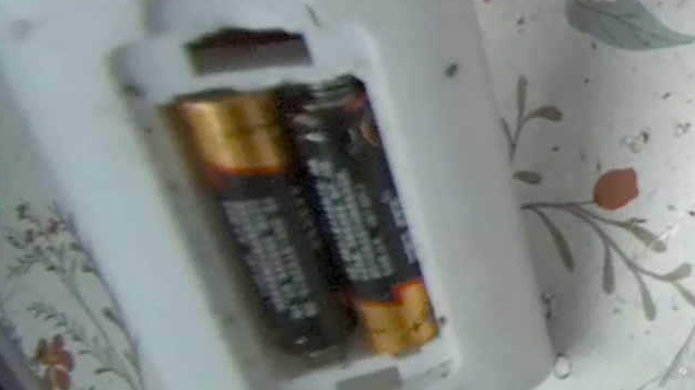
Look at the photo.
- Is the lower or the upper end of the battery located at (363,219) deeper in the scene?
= Lower.
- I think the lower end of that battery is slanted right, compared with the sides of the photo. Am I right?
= Yes.
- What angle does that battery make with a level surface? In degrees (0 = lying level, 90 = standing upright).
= 22°.
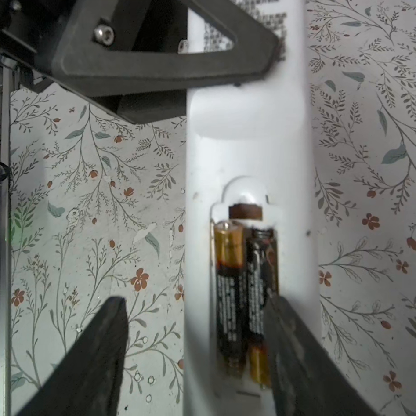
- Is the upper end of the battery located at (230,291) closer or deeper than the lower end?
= Closer.
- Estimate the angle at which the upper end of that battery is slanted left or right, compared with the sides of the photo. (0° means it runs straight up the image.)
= 1° left.
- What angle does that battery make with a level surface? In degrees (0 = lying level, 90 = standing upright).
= 30°.
